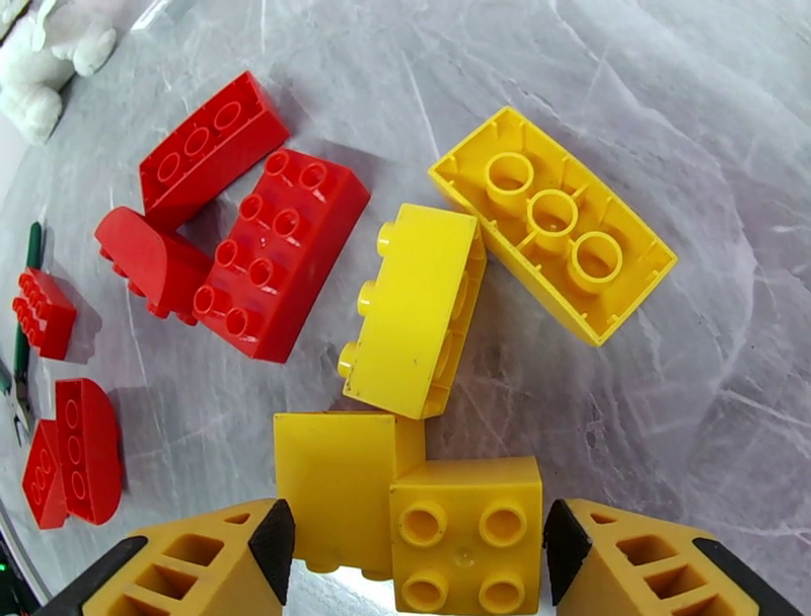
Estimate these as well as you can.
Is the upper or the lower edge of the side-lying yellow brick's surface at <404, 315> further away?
the upper edge
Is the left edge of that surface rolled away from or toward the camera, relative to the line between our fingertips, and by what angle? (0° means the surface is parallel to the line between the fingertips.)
14° away from the camera
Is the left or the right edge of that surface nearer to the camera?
the right edge
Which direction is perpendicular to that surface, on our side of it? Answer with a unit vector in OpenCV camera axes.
x=-0.27, y=-0.19, z=-0.94
